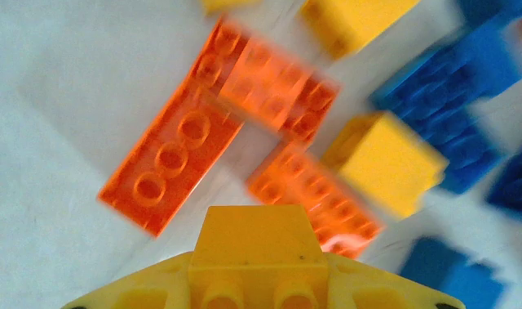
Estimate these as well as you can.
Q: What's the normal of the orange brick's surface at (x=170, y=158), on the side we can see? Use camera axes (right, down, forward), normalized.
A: (0.11, 0.05, -0.99)
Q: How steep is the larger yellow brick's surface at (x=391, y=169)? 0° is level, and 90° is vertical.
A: 0 deg.
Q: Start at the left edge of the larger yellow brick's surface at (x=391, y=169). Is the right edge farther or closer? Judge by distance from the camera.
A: Farther.
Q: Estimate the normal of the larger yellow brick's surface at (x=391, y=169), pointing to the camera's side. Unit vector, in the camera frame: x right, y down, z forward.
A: (0.13, 0.10, -0.99)
